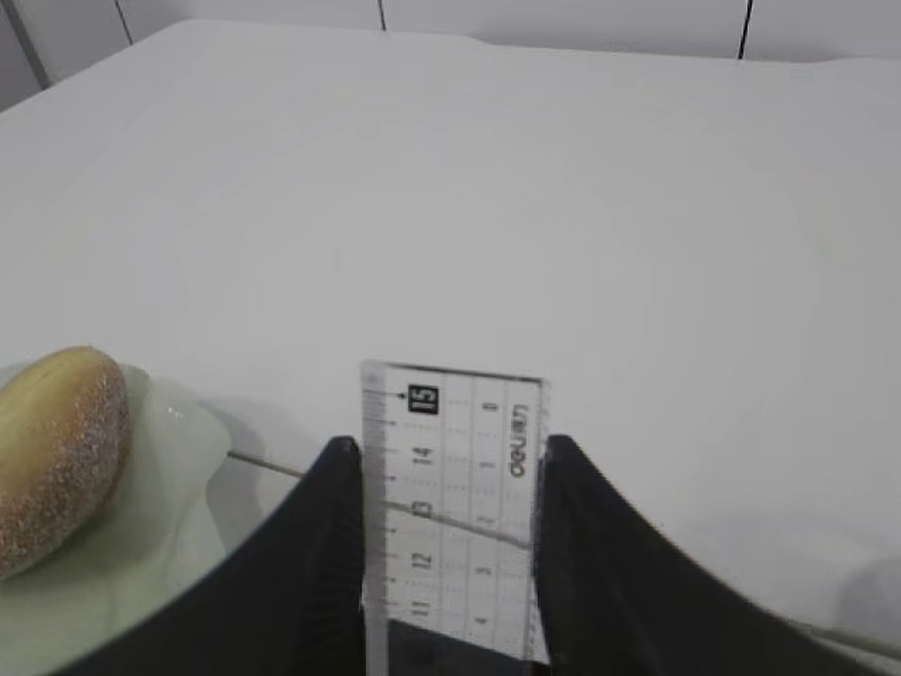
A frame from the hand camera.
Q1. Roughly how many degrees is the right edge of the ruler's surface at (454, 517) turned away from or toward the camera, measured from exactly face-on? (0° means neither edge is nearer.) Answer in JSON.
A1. {"direction": "toward", "degrees": 12}

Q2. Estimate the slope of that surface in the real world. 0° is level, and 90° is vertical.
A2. 72°

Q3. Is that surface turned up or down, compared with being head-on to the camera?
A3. down

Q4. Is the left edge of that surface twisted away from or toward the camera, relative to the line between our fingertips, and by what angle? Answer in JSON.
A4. {"direction": "away", "degrees": 11}

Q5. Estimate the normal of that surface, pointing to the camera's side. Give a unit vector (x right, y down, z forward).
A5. [-0.16, 0.41, -0.90]

